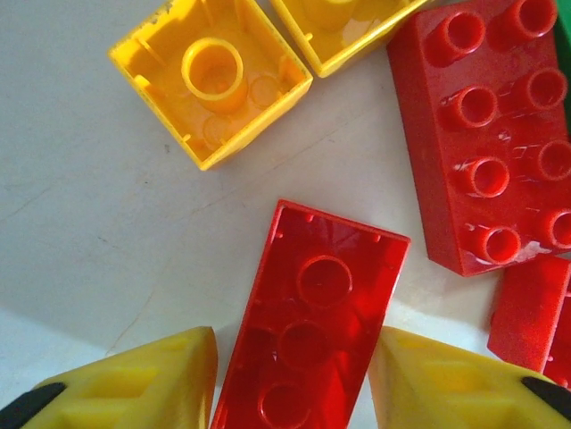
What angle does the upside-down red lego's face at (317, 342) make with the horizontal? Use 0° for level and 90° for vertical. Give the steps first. Normal (right, down, forward): x=0.01, y=0.10, z=-0.99
Up: x=0.04, y=0.11, z=-0.99
Result: 1 degree
